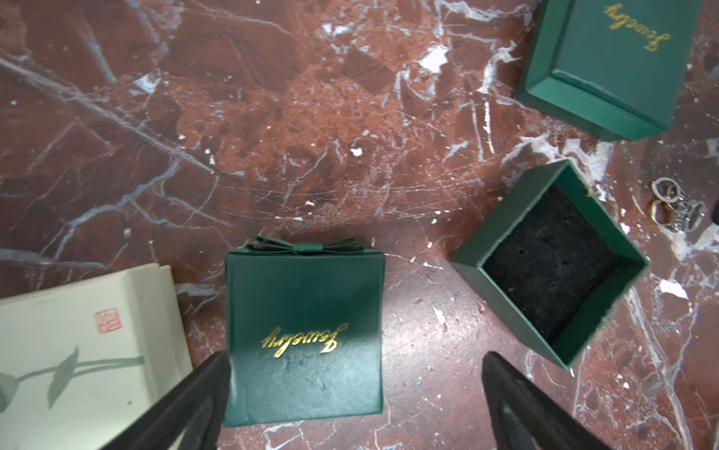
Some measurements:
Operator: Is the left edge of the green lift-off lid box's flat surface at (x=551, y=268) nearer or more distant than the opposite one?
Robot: nearer
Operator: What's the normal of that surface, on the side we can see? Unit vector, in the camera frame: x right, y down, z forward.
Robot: [0.12, -0.01, -0.99]
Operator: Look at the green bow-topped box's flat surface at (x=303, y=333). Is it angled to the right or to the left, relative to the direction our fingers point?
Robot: to the right
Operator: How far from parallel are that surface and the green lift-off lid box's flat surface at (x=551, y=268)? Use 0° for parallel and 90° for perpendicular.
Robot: 2 degrees
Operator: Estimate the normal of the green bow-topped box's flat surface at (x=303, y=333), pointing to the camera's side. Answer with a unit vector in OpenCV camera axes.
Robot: [0.15, 0.01, -0.99]
